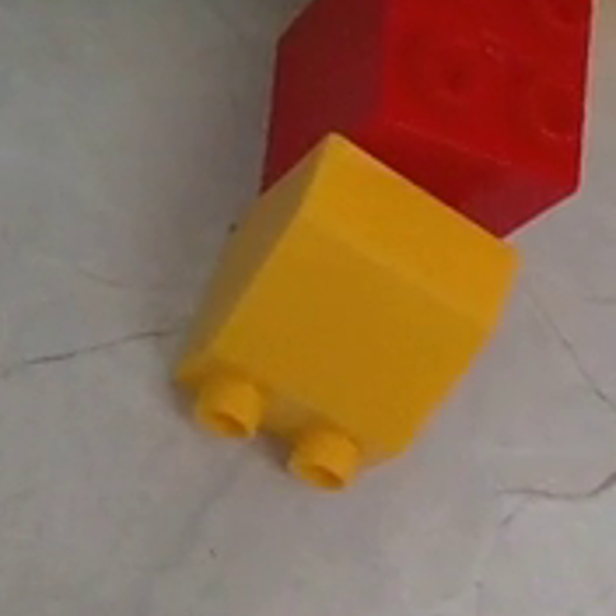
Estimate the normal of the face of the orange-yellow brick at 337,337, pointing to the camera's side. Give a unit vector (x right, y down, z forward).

[0.06, 0.37, -0.93]

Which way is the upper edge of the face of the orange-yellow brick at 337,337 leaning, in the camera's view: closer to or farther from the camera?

closer

